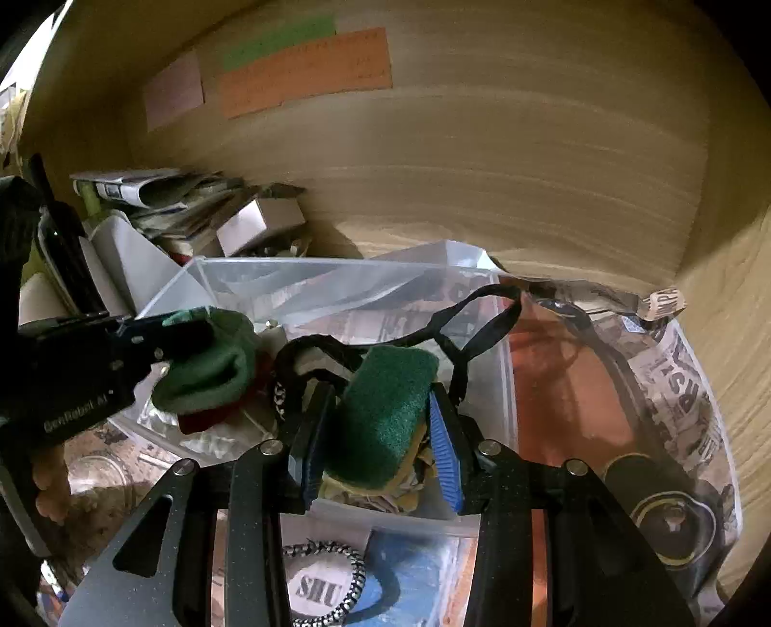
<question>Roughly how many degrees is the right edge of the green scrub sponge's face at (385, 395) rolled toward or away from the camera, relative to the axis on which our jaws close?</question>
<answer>11° toward</answer>
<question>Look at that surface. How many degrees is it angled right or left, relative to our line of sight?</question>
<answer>11° left</answer>
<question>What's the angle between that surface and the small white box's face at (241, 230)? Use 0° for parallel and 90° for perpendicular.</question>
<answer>70°</answer>
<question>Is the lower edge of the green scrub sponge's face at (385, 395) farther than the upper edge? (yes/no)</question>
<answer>No</answer>
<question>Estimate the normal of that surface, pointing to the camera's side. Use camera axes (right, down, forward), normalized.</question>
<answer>x=-0.17, y=-0.72, z=-0.67</answer>
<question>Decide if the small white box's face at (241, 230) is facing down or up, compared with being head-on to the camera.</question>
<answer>Down</answer>
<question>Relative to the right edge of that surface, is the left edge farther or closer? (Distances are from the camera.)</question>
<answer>Farther</answer>
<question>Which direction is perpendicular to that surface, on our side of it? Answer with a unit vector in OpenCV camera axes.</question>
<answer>x=-0.27, y=0.40, z=-0.87</answer>
